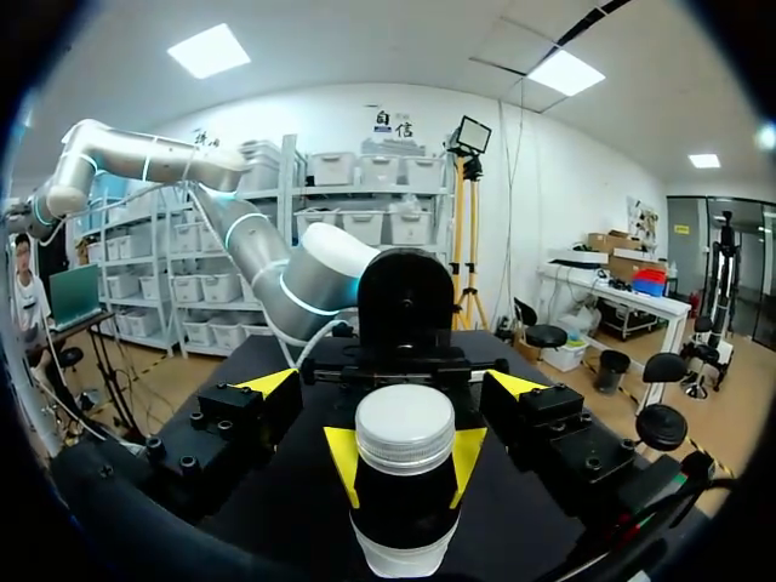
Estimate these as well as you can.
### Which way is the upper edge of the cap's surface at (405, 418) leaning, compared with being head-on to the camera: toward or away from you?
away

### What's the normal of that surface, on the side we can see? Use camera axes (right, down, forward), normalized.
(-0.02, -0.95, -0.31)

